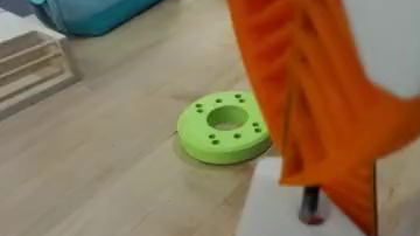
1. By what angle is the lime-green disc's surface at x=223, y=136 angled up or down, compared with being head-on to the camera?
Up by 49°.
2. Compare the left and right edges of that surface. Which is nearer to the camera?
Right.
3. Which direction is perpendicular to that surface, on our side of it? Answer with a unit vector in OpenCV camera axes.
(-0.13, -0.77, -0.62)
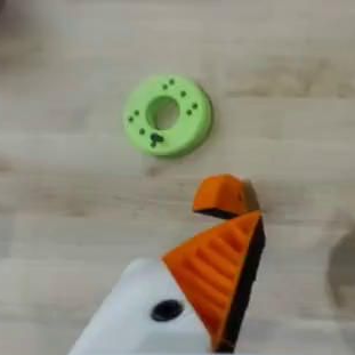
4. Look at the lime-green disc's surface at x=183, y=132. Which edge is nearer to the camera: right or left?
Right.
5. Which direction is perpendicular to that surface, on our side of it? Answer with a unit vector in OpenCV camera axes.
(-0.45, -0.20, -0.87)
